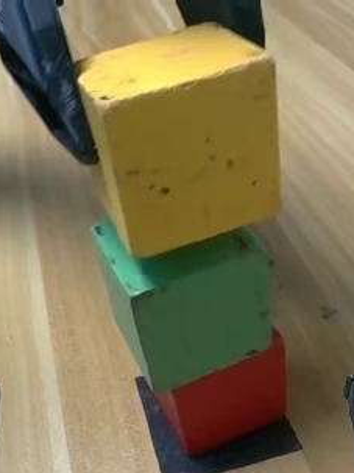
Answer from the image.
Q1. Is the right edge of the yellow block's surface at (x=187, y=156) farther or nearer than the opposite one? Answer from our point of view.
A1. Farther.

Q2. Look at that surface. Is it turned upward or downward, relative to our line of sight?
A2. Down.

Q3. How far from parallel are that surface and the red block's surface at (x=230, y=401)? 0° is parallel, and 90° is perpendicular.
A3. 7°.

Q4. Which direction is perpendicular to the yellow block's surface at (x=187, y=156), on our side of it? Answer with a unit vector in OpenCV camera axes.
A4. (0.29, 0.42, -0.86)

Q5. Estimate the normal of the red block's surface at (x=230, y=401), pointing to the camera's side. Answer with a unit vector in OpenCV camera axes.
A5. (0.40, 0.44, -0.81)

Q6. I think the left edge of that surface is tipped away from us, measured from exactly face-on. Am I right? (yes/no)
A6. No.

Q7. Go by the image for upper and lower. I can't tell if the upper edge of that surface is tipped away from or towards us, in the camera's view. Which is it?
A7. Towards.

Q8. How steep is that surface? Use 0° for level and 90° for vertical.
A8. 88°.

